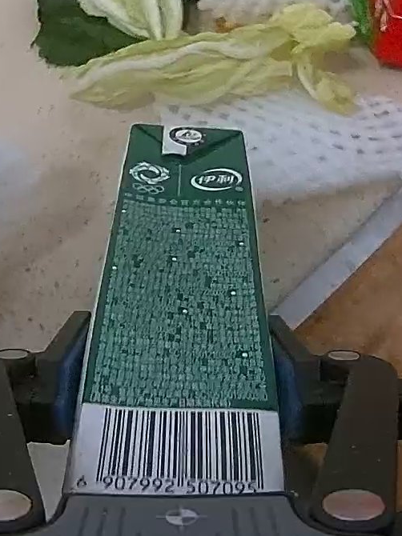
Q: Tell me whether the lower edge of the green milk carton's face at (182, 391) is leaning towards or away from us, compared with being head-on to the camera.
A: Towards
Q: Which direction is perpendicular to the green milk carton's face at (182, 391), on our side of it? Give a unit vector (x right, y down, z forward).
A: (0.02, -0.73, -0.68)
